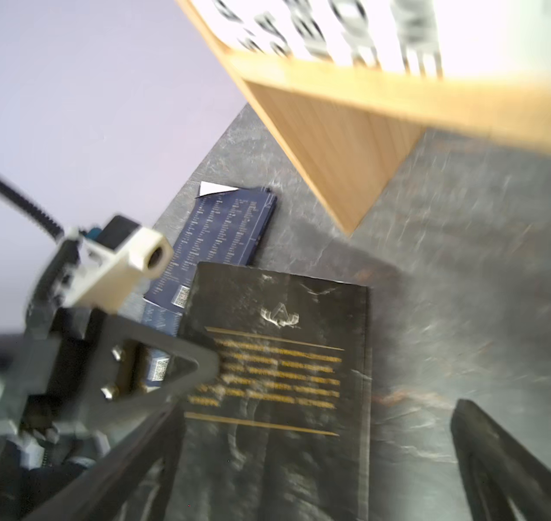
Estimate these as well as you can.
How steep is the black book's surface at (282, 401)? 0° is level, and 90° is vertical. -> 34°.
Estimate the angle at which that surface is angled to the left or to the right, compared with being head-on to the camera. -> 2° right.
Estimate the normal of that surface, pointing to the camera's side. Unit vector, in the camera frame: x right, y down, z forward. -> [0.02, -0.41, -0.91]
